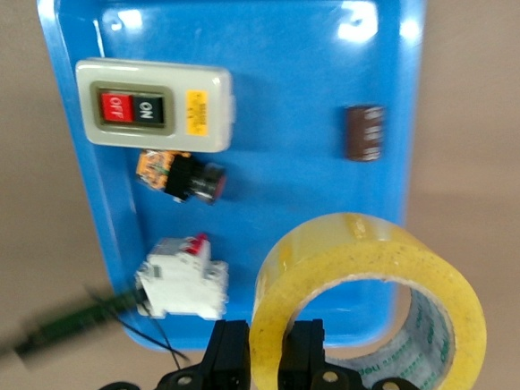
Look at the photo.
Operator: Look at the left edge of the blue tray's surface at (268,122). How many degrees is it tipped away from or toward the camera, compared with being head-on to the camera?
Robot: 3 degrees away
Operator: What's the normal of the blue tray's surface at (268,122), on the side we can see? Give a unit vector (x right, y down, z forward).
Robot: x=-0.07, y=0.33, z=-0.94
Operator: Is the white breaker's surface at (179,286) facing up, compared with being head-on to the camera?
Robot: no
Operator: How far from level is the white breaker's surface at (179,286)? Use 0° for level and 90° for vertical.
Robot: 2 degrees
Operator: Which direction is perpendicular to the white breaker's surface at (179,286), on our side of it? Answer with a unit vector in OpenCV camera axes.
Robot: x=-0.04, y=0.30, z=-0.95
